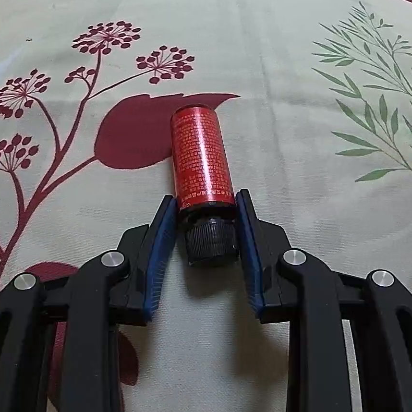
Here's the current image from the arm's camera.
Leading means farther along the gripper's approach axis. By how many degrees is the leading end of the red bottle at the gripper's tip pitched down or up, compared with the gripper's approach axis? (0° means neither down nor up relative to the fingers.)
Up by 38 degrees
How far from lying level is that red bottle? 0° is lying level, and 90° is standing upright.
4 degrees
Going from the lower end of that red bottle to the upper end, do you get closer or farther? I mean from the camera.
Farther
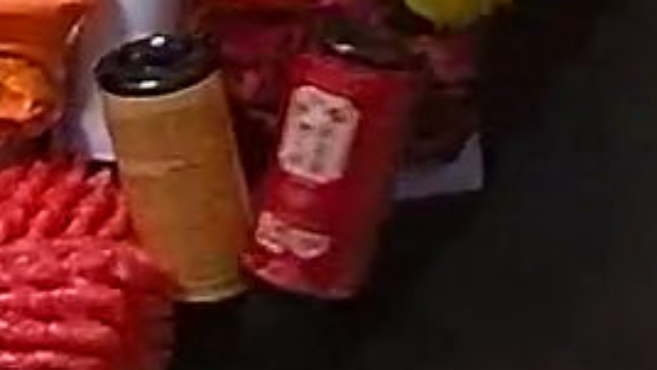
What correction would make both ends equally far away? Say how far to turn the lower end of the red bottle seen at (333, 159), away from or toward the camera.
Turn it toward the camera by 13 degrees
